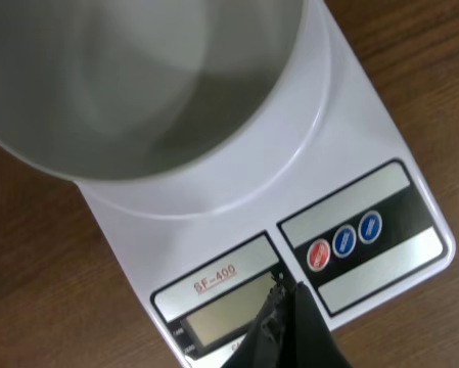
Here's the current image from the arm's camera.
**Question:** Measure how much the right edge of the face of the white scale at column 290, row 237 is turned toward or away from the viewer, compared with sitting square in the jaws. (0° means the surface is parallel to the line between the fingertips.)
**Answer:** 0°.

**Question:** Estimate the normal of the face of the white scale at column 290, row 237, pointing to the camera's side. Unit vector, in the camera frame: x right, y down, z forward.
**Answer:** [-0.20, 0.07, -0.98]

